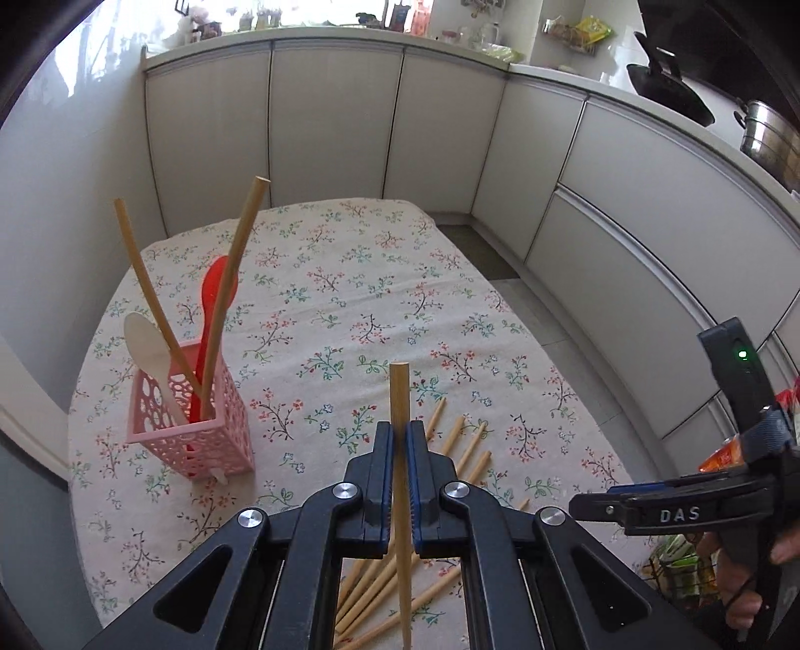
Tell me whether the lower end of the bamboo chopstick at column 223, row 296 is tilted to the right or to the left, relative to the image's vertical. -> Left
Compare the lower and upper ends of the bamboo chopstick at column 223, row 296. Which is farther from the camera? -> Lower
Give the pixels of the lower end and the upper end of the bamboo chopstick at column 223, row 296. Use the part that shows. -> column 203, row 419 and column 263, row 178
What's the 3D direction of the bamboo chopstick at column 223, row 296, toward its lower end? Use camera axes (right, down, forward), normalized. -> x=-0.47, y=0.81, z=0.34
